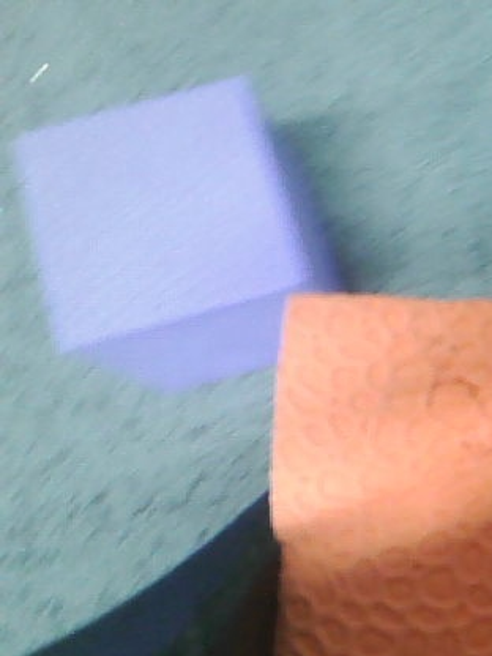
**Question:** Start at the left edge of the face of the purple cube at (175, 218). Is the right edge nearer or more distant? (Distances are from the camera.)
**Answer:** Nearer.

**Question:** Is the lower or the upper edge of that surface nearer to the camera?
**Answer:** The lower edge.

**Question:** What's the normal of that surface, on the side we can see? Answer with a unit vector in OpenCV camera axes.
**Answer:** [-0.31, -0.27, -0.91]

